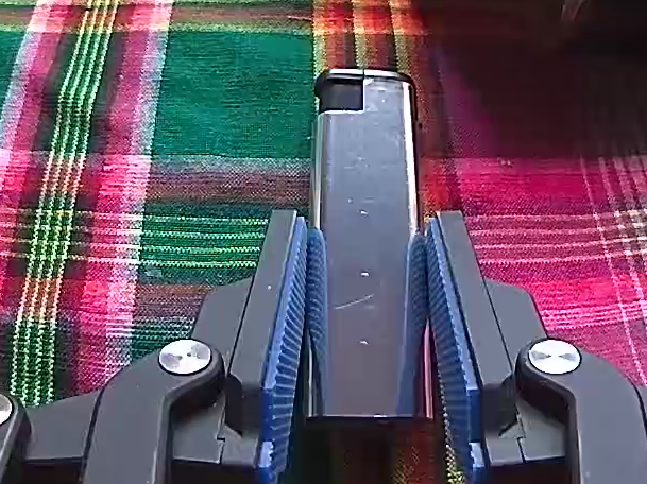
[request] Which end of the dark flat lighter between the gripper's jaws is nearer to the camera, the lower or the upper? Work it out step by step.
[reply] Ends: lower (372, 422); upper (357, 68)
Axis, upper to lower (right, down, forward): [0.00, 0.89, -0.46]
Result: lower
